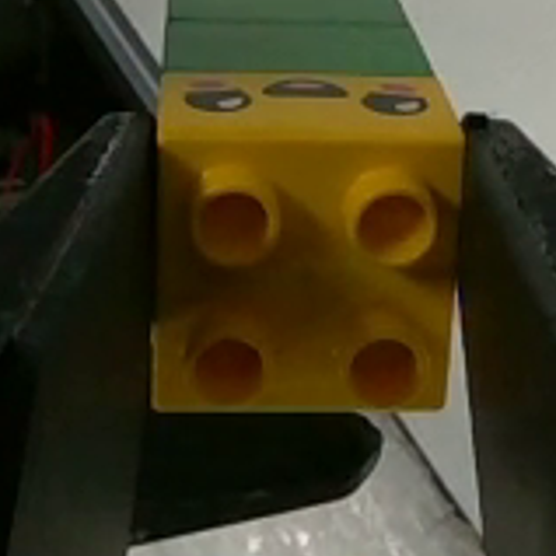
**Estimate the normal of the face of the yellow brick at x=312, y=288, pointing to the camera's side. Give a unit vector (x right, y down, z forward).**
[0.03, 0.34, -0.94]

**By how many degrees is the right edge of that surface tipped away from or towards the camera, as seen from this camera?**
3 deg away

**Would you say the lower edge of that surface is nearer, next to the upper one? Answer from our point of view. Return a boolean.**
False

